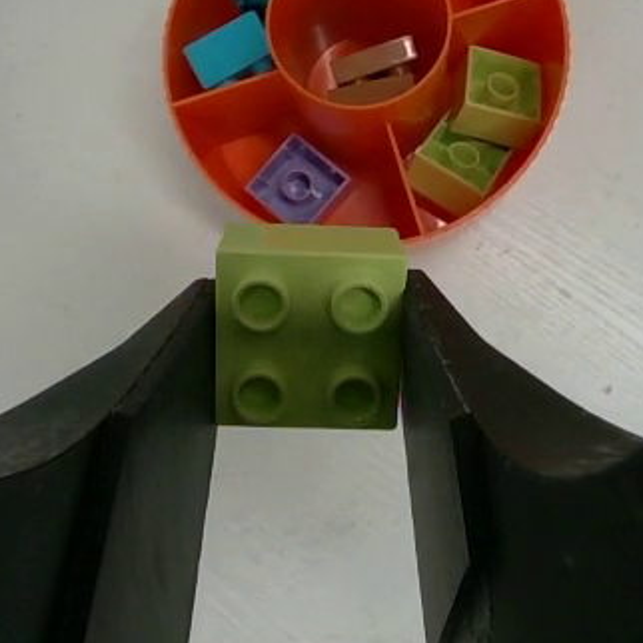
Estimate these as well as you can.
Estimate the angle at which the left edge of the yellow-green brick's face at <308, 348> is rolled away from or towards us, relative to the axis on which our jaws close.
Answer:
4 degrees towards us.
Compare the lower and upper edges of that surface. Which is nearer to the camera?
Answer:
The upper edge.
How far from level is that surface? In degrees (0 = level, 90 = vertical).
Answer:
24 degrees.
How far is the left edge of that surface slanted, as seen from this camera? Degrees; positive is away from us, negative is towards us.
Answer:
-1
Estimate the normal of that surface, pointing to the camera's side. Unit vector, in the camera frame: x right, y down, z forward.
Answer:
(0.04, 0.38, -0.92)
